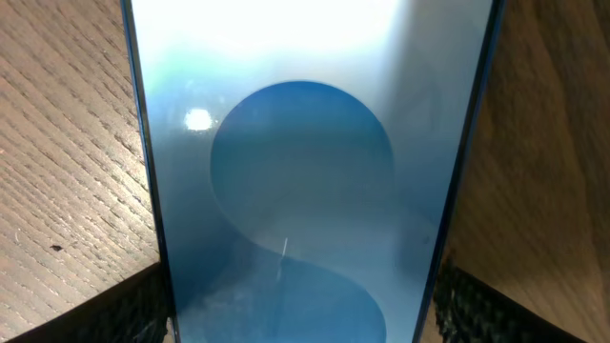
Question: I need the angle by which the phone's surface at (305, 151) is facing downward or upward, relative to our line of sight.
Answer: 14 degrees down

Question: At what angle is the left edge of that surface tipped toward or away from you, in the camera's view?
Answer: 1 degree away

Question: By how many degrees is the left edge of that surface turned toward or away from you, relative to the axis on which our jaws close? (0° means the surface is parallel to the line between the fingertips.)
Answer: 0 degrees

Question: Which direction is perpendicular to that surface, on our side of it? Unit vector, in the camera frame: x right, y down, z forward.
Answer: [-0.02, 0.30, -0.95]

